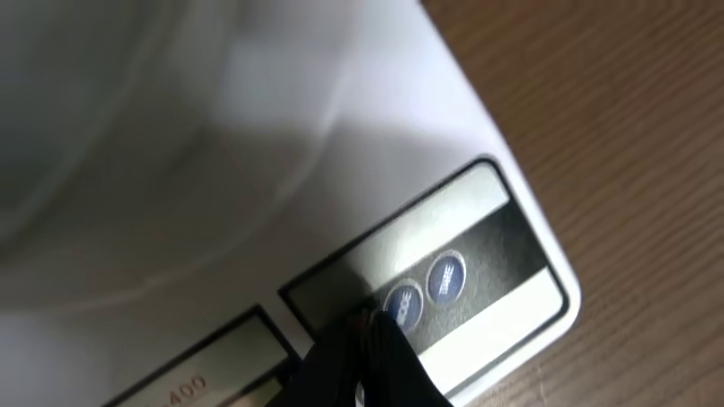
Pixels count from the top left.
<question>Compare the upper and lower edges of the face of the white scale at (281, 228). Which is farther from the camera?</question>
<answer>Lower</answer>
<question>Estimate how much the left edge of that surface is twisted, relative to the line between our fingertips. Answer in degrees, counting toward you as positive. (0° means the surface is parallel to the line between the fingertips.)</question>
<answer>9</answer>
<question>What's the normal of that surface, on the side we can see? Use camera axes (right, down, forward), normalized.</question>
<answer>(0.14, 0.09, -0.99)</answer>
